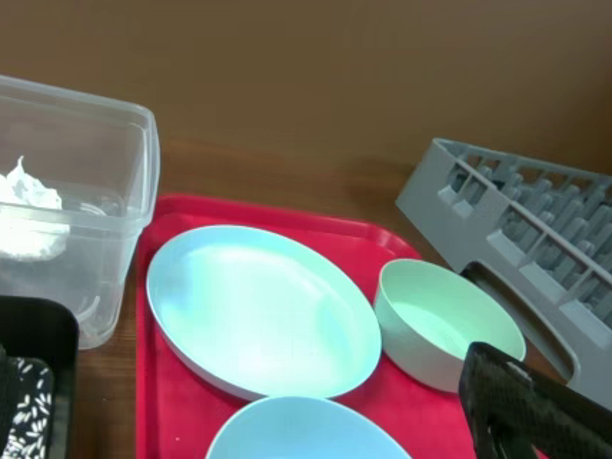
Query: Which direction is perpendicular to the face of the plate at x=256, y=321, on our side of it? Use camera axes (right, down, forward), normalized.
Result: [0.33, -0.81, -0.49]
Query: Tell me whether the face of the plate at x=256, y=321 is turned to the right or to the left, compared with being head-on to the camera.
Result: right
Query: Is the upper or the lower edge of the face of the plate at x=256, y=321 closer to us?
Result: lower
